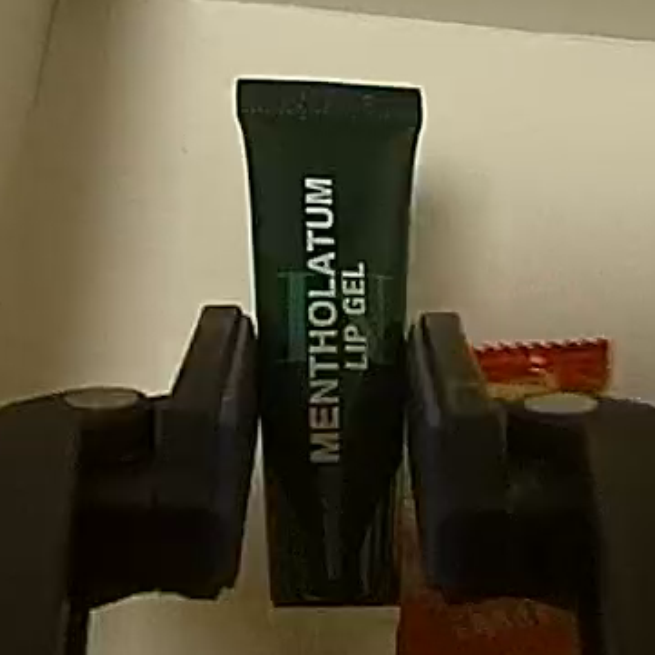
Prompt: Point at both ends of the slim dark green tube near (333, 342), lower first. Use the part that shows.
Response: (331, 603) and (335, 80)

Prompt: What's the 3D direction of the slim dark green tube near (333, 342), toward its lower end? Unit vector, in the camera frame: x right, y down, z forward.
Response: [-0.01, 0.94, -0.33]

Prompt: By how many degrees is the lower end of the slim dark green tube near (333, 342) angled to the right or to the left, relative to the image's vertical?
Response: 0 degrees.

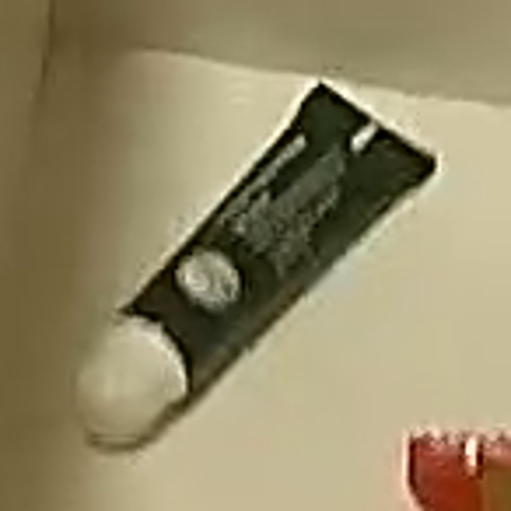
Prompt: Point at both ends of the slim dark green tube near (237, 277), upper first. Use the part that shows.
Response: (386, 116) and (87, 438)

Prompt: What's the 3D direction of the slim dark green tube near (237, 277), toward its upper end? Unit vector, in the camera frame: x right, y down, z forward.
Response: [0.54, -0.58, 0.61]

